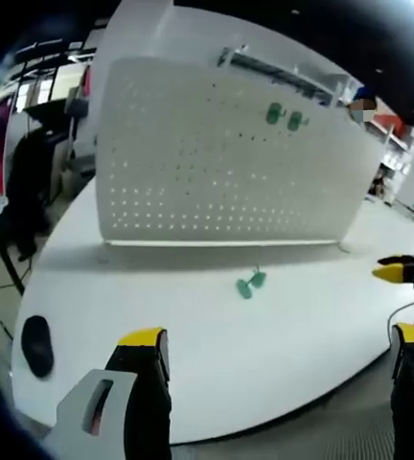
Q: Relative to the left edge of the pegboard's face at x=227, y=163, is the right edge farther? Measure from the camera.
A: Yes.
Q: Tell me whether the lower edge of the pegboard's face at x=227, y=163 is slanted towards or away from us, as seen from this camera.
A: Away from us.
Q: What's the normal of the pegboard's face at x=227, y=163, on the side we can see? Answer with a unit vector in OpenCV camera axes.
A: [0.18, 0.55, -0.81]
